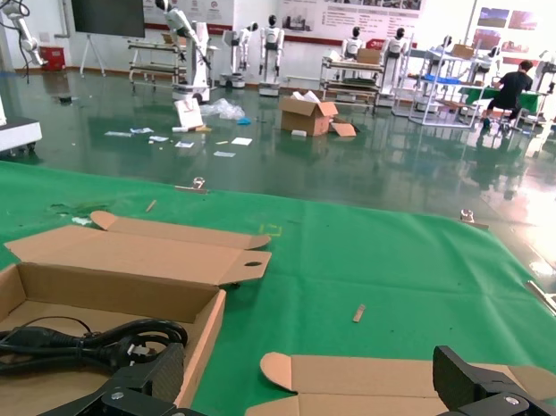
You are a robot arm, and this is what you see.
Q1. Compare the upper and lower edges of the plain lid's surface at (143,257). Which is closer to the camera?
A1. lower

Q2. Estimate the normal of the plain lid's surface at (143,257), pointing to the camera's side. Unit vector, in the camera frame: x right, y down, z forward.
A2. (0.12, -0.99, -0.12)

